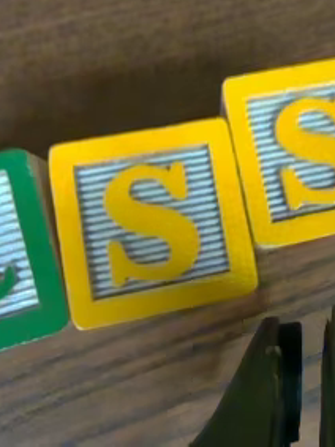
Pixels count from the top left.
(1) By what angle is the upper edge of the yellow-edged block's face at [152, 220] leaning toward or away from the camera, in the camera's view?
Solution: 3° away
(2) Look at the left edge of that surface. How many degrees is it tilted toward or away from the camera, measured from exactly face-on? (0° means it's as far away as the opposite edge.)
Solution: 7° away
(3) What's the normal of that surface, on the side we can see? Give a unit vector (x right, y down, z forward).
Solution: [-0.10, -0.04, -0.99]
